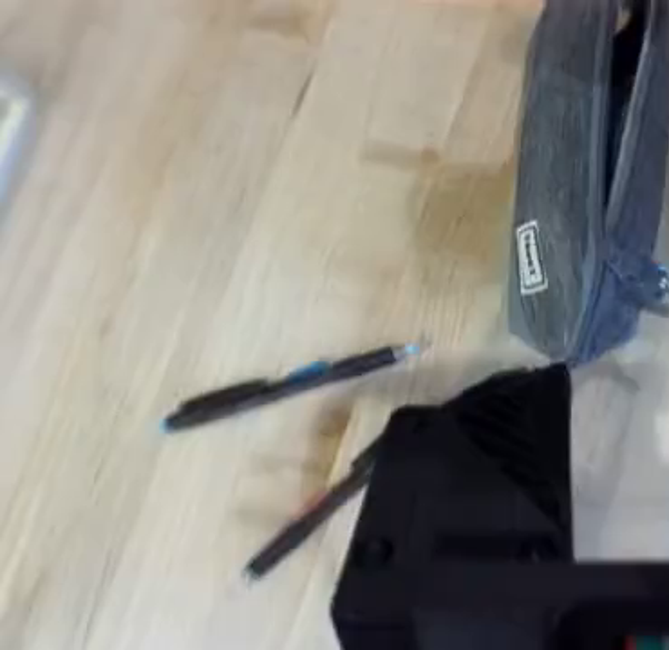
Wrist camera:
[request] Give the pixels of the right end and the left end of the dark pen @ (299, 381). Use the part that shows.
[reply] (418, 347) and (161, 420)
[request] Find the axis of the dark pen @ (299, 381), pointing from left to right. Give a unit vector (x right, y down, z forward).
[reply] x=0.93, y=-0.28, z=-0.22
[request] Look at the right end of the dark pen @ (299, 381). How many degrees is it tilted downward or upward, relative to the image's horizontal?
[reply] Up by 16°
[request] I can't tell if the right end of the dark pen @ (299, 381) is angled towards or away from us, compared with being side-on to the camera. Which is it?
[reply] Towards
